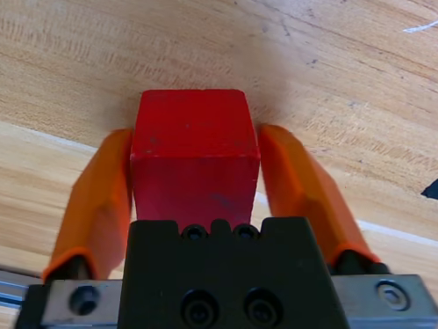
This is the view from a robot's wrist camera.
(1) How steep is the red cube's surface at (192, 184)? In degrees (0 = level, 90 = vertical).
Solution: 3 deg
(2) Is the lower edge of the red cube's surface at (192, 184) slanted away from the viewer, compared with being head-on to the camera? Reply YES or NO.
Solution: YES
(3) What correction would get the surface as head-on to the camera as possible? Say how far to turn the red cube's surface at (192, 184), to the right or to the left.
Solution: Turn it to the left by 2 deg
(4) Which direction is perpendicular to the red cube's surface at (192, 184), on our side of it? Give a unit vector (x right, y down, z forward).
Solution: (0.09, 0.64, -0.77)
